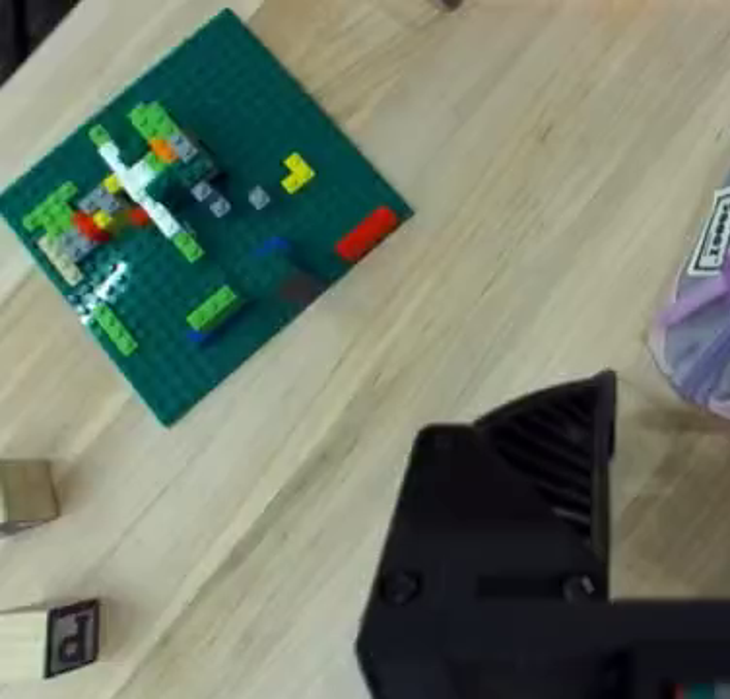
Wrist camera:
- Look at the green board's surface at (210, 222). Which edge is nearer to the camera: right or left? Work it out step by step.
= Normal (right, down, forward): (-0.38, -0.20, -0.90)
Result: Right.
